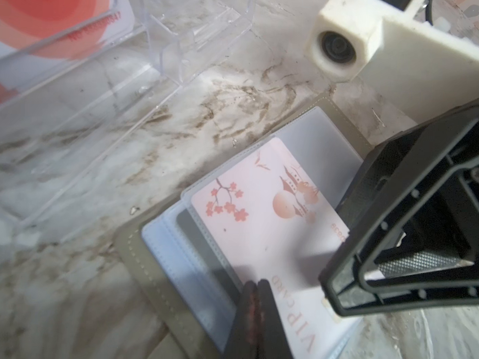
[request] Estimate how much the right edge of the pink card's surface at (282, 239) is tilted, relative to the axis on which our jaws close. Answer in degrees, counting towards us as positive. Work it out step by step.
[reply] Normal (right, down, forward): (0.08, -0.24, -0.97)
Line between the fingertips: (1.00, 0.00, -0.08)
Result: -9
